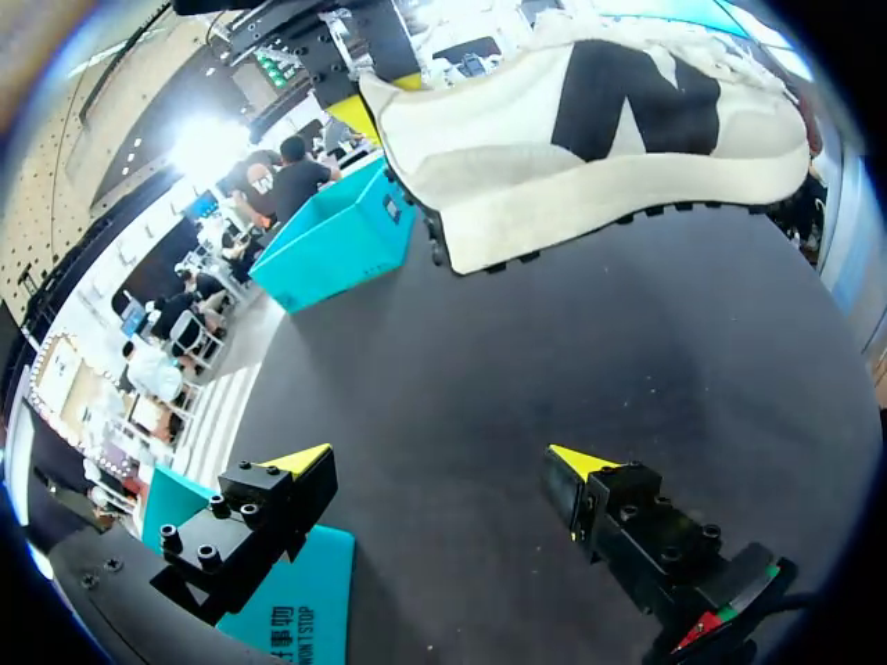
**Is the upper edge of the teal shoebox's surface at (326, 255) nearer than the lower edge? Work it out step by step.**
Normal (right, down, forward): [-0.01, 0.77, -0.64]
Result: Yes

